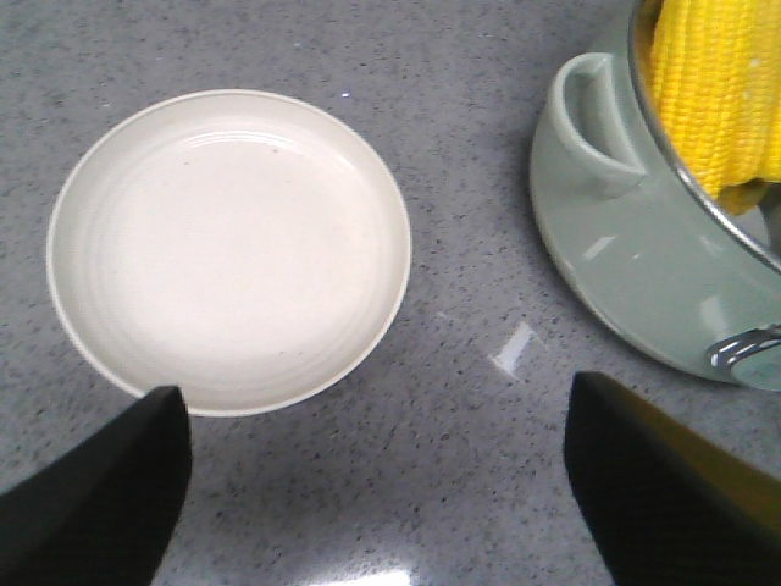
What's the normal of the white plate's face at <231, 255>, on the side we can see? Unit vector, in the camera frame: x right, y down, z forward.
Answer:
(0.21, -0.33, -0.92)
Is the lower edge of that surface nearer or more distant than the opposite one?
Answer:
nearer
